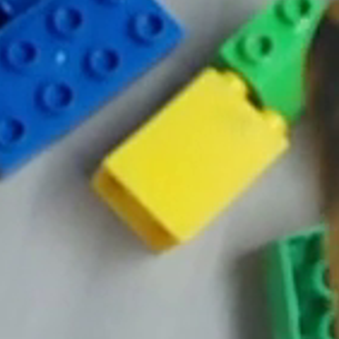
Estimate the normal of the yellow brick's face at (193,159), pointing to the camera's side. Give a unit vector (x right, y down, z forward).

x=0.19, y=-0.19, z=-0.96

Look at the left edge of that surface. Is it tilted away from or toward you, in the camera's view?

toward

